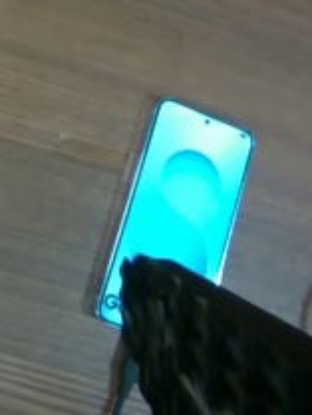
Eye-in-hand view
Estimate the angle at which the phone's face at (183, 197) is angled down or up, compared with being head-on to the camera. 5° down.
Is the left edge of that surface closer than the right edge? Yes.
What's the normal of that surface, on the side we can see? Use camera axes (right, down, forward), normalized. (0.55, 0.09, -0.83)
